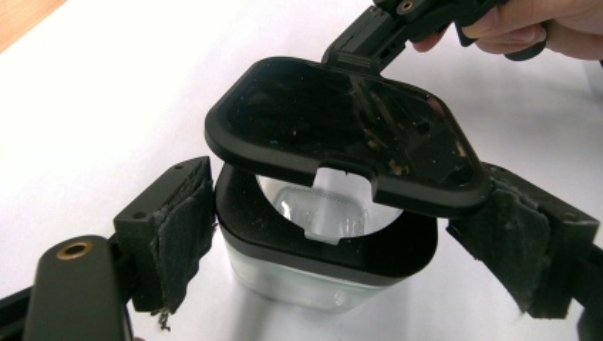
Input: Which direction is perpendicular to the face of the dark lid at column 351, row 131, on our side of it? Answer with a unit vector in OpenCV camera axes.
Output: (0.13, -0.70, -0.71)
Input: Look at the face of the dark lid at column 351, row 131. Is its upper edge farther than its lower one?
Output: Yes
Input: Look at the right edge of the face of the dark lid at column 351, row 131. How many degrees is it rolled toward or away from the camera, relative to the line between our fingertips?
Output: 7° away from the camera
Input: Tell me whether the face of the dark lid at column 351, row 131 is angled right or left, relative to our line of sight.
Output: Right
